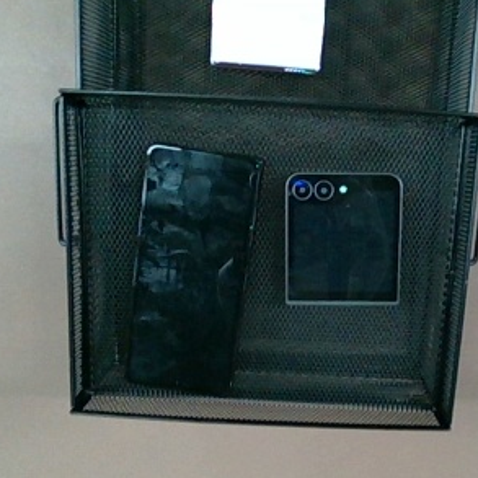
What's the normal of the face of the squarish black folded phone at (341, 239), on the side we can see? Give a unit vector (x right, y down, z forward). (-0.12, 0.09, -0.99)
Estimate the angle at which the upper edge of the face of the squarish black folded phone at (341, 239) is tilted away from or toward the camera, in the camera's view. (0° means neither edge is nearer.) Toward the camera by 5°
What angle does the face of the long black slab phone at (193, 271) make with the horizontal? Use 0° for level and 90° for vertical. 3°
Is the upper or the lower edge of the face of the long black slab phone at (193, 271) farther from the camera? The lower edge
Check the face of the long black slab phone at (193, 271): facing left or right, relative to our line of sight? Left
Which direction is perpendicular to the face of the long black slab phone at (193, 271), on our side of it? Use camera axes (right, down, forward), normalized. (-0.14, 0.11, -0.98)
